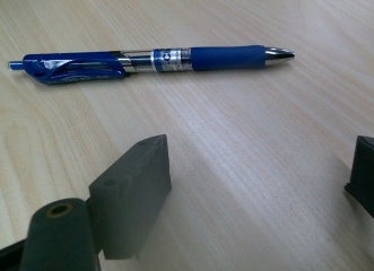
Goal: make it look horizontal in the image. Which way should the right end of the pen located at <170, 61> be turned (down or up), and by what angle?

turn it down by 3 deg

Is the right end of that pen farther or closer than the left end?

closer

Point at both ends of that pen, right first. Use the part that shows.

<294, 54> and <9, 69>

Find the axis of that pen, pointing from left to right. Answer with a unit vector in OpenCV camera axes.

x=0.98, y=-0.06, z=-0.18

